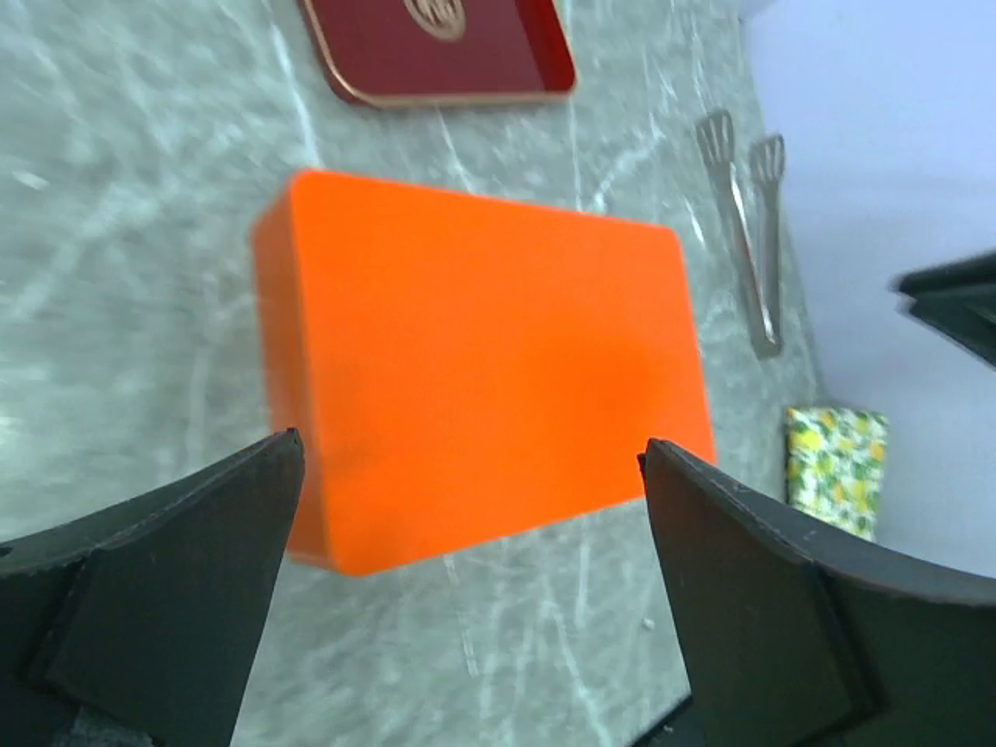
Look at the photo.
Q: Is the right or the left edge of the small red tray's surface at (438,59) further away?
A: right
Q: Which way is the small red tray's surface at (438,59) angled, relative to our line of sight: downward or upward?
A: up
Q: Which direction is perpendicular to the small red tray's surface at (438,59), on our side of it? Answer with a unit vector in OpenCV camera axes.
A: (0.62, -0.16, -0.77)
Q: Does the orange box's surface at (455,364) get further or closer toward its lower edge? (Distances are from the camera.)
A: closer
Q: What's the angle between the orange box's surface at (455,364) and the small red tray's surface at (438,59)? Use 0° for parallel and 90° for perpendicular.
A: 1 degree
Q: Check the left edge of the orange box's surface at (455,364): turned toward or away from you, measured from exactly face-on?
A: toward
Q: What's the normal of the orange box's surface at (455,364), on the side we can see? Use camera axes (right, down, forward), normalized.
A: (0.61, -0.15, -0.77)
